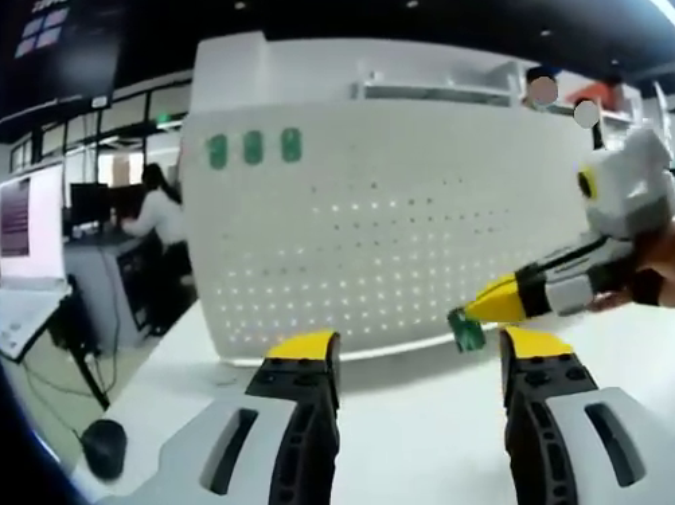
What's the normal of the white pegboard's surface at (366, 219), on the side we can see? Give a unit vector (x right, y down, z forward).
[0.05, 0.25, -0.97]
